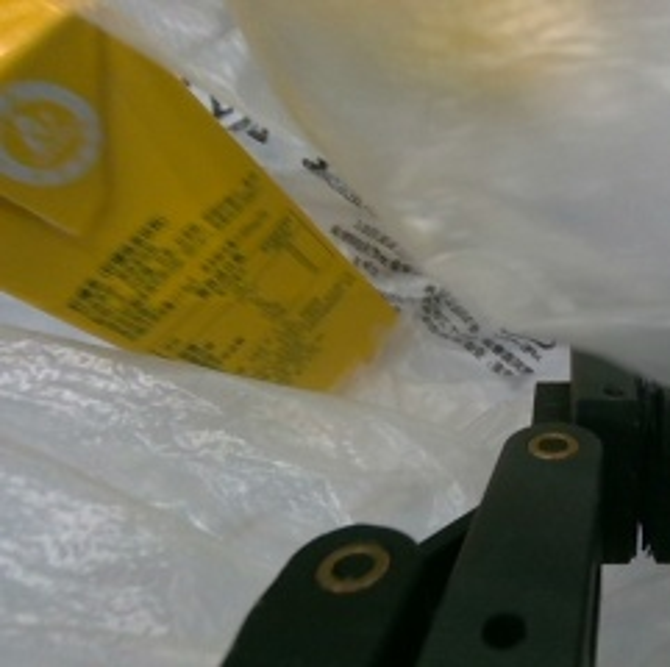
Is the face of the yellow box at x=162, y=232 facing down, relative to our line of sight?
Yes.

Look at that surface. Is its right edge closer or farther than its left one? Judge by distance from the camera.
Farther.

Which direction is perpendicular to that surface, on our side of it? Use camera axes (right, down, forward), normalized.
[0.59, 0.49, -0.64]

